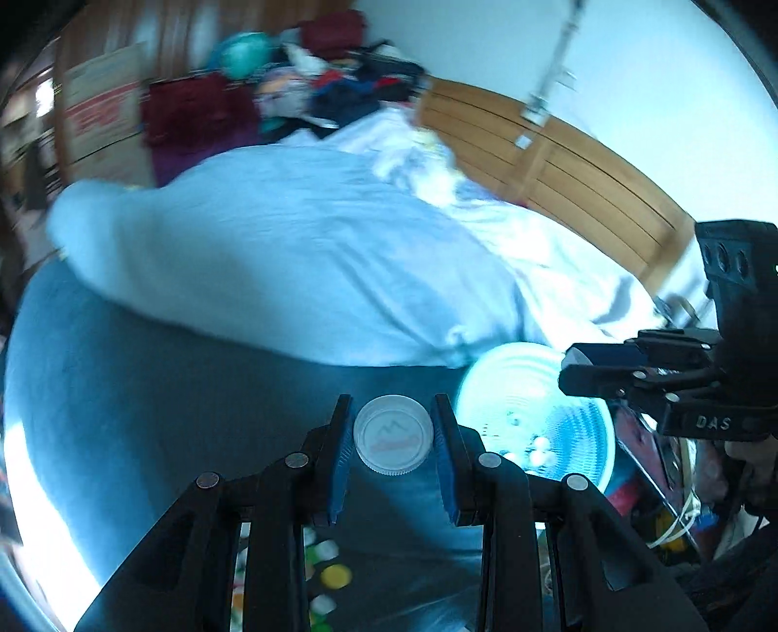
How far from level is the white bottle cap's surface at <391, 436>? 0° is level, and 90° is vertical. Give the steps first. Normal (right, down, forward): (-0.05, -0.53, -0.85)
Up: (0.23, -0.67, -0.70)
Result: 20 degrees
